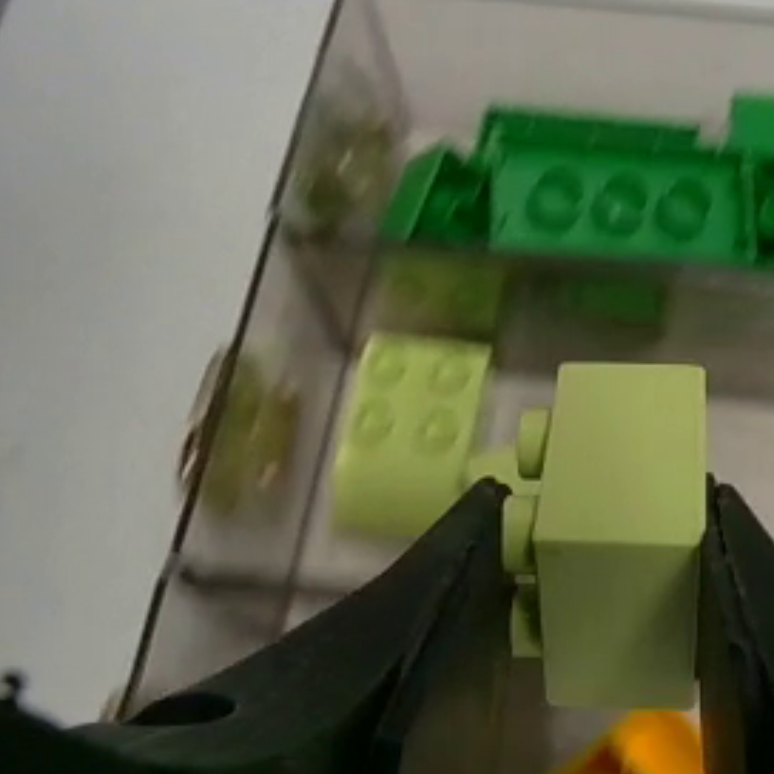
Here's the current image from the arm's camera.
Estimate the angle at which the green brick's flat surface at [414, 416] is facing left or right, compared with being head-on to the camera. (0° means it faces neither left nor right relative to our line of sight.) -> Left by 8°
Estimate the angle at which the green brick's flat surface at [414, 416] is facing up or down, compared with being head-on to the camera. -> Up by 21°
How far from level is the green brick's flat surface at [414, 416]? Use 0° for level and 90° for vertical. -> 4°
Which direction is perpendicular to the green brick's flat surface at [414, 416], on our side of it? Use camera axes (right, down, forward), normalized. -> x=-0.15, y=-0.37, z=-0.92
